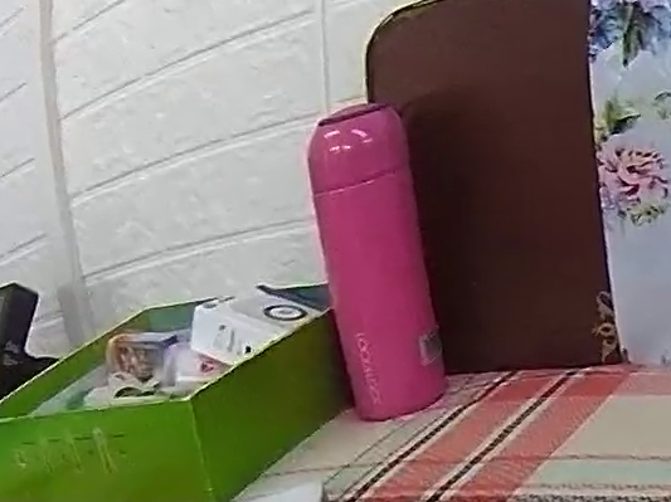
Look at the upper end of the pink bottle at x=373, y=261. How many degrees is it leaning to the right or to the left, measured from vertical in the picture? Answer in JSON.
{"direction": "left", "degrees": 11}
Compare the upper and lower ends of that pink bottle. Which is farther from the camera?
lower
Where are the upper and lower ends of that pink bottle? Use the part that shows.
x=347, y=108 and x=408, y=413
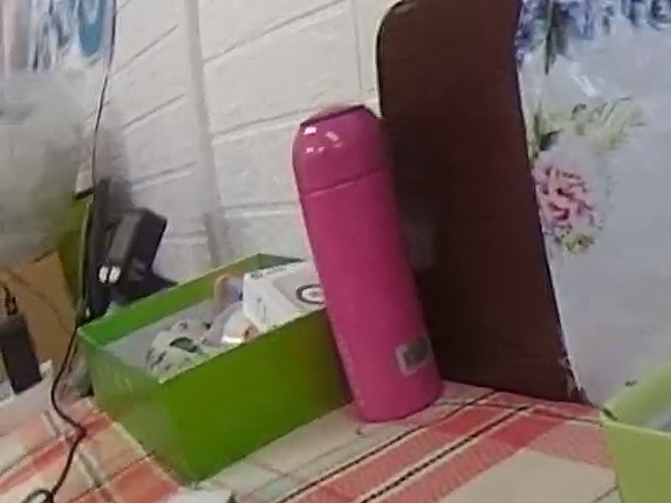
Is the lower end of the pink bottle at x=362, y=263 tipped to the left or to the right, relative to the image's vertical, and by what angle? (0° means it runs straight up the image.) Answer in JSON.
{"direction": "right", "degrees": 13}
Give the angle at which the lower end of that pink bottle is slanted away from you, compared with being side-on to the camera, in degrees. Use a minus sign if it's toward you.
11
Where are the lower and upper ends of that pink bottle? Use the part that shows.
x=403, y=416 and x=332, y=107
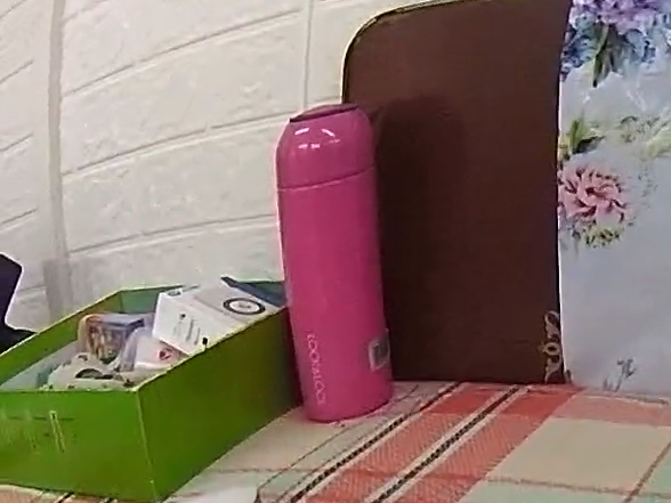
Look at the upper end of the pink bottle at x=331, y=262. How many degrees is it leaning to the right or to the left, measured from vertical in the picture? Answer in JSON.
{"direction": "left", "degrees": 4}
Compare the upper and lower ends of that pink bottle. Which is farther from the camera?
lower
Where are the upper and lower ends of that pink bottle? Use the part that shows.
x=325, y=106 and x=349, y=418
